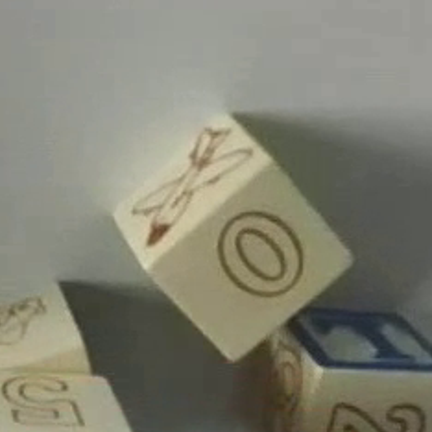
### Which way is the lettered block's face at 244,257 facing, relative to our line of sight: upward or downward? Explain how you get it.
Normal (right, down, forward): [0.28, 0.34, -0.90]
Result: Down.

